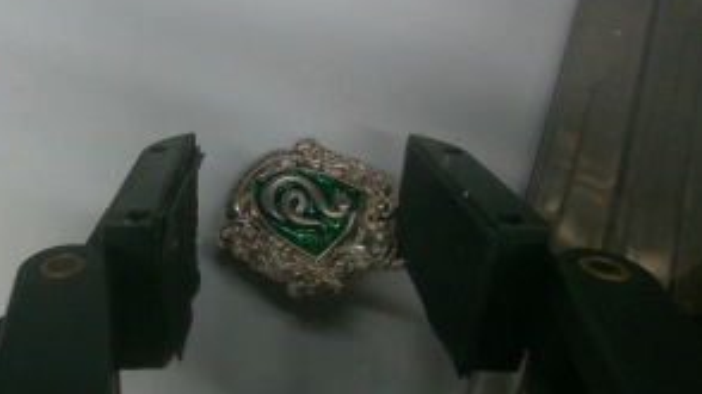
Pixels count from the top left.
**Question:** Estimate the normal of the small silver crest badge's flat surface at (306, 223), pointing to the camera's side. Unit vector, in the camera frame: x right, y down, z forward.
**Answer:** x=0.10, y=-0.25, z=-0.96

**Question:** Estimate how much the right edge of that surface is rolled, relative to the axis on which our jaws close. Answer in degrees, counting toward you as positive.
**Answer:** 6

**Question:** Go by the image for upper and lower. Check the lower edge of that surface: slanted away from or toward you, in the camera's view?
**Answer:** toward me

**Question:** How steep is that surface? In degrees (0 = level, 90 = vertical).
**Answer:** 6°

